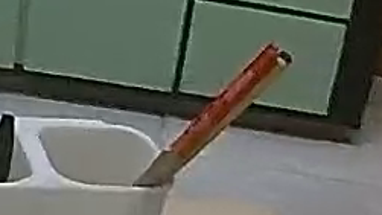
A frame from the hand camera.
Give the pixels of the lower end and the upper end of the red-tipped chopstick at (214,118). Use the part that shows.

(144,189) and (281,47)

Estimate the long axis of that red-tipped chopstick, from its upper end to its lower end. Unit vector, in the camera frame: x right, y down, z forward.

[-0.66, 0.66, 0.35]

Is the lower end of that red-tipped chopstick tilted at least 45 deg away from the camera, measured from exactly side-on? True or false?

false

